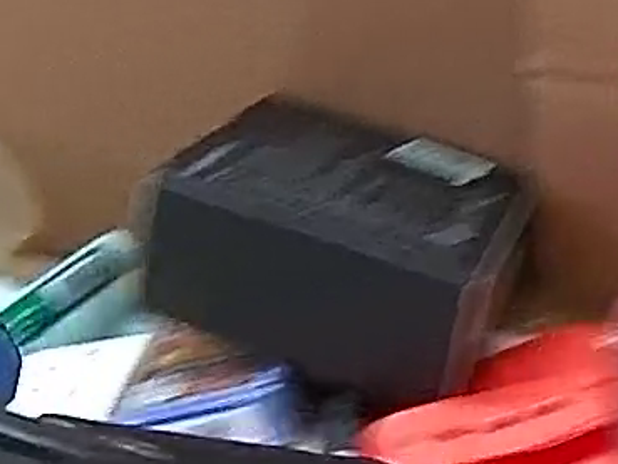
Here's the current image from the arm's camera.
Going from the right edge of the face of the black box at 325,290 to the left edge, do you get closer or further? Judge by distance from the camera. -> Further.
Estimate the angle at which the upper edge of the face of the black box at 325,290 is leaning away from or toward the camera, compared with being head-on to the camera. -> Toward by 21°.
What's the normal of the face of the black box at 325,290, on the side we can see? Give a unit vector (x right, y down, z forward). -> [-0.35, 0.30, -0.89]
